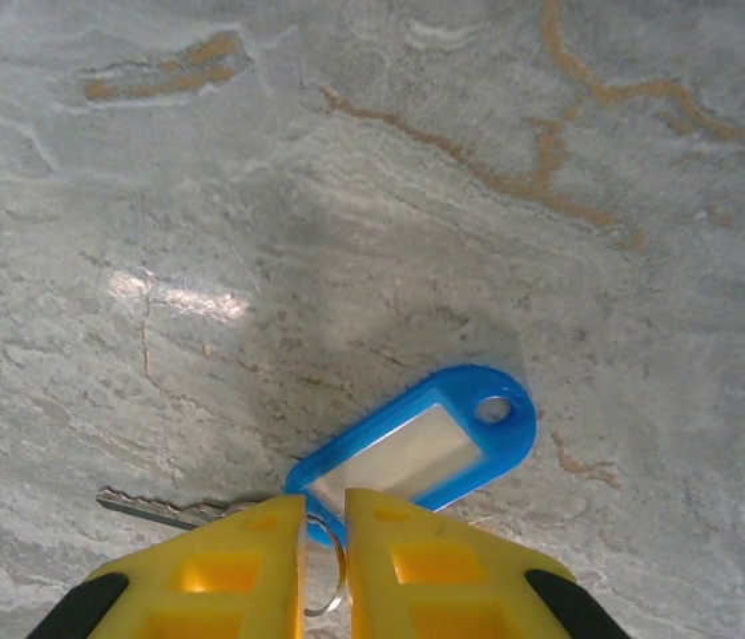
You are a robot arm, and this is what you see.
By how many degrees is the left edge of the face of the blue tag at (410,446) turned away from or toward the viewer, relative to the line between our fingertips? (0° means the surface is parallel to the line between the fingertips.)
Away from the viewer by 8°
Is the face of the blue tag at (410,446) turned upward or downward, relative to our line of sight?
Downward
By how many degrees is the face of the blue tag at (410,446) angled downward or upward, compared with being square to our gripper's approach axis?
Upward by 1°
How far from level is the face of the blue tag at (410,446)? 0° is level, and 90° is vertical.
0°
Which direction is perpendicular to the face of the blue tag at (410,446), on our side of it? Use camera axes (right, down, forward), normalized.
[-0.05, 0.41, -0.91]
